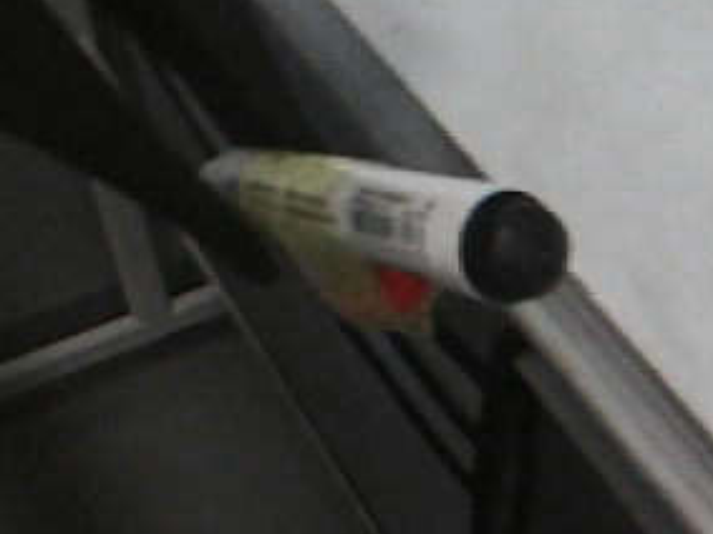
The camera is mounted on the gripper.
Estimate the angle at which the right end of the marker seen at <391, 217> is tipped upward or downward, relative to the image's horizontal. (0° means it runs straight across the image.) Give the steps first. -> Ends: right <567, 265>; left <204, 166>
Result: 15° downward
